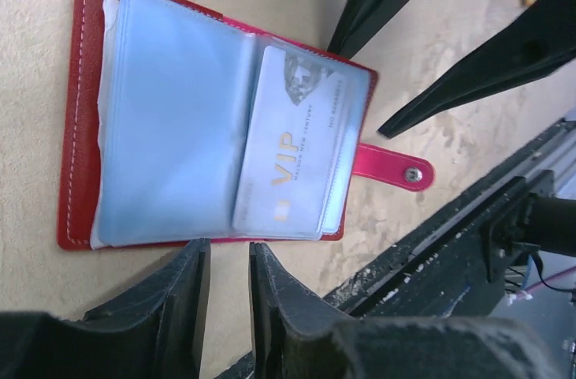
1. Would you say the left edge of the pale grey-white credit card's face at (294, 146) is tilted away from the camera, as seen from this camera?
no
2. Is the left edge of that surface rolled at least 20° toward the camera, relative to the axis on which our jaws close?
yes
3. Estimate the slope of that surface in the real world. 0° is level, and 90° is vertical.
5°
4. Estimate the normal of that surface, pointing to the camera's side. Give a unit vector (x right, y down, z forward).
x=0.61, y=0.17, z=-0.77
